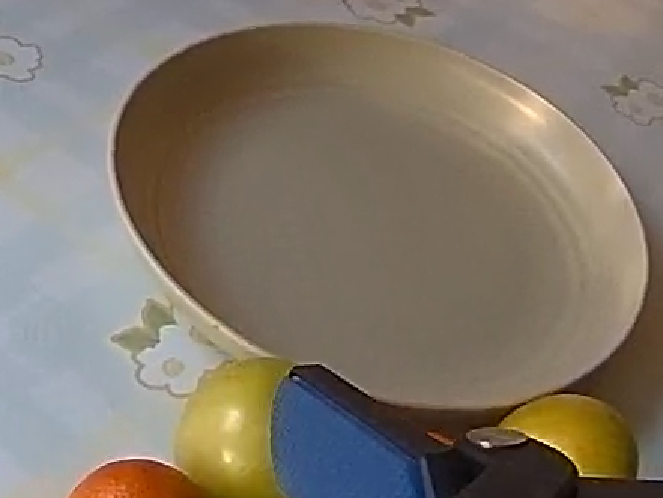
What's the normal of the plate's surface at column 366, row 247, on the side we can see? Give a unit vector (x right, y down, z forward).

(0.24, -0.70, -0.68)

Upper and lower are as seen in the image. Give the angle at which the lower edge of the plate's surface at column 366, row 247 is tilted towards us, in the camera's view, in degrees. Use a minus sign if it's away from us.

46

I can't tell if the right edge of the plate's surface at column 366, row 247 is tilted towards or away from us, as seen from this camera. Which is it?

away

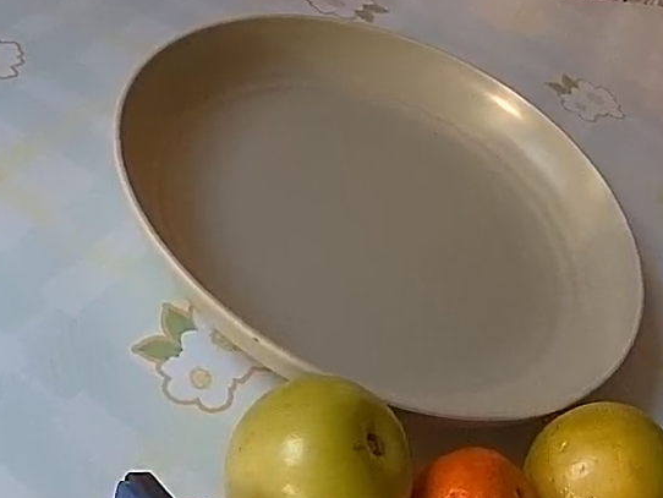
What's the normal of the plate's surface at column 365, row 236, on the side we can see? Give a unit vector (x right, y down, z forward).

(0.32, -0.67, -0.67)

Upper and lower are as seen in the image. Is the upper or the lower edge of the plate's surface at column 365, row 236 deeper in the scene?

upper

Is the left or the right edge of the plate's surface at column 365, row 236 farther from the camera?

right

